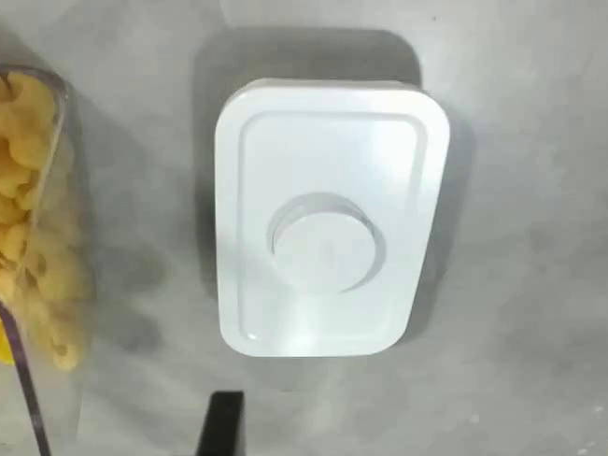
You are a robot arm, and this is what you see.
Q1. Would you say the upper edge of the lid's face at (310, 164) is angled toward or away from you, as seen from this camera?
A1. Toward.

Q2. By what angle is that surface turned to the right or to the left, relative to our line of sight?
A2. 4° right.

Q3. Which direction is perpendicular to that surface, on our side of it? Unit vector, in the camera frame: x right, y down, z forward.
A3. (0.06, 0.56, -0.83)

